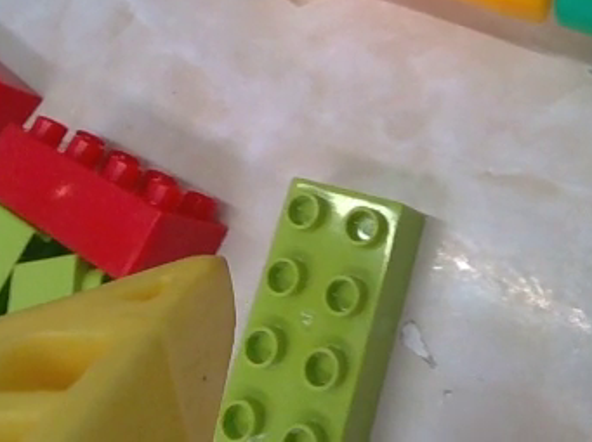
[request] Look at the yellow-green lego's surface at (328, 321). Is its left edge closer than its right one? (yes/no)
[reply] no
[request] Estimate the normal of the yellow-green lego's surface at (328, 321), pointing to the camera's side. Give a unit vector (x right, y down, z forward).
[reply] x=-0.42, y=-0.15, z=-0.90
